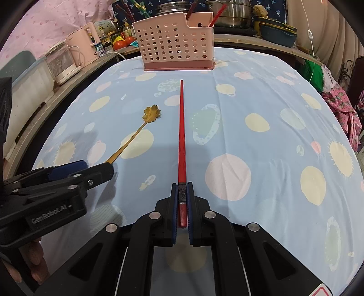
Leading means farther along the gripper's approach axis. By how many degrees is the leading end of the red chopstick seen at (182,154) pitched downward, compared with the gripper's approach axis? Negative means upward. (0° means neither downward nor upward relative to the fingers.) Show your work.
Ends: upper (181,80); lower (182,228)
Axis, lower to upper (right, down, forward): (0.00, -0.78, 0.63)
Fingers: (0.00, -0.22, 0.98)
Result: -38

